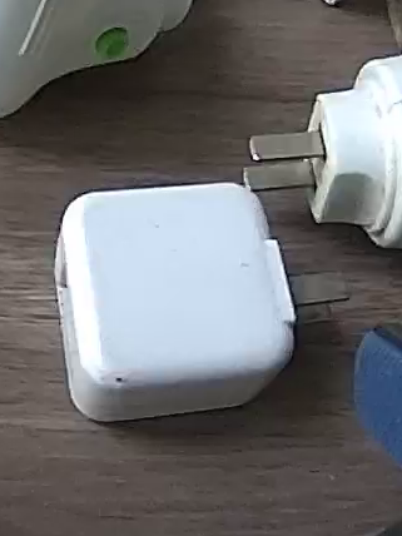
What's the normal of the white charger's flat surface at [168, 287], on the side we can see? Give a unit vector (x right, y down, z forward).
[0.18, -0.36, -0.91]
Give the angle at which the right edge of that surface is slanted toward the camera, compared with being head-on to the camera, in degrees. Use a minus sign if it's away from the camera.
-9
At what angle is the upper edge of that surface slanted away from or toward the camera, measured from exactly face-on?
20° away from the camera.
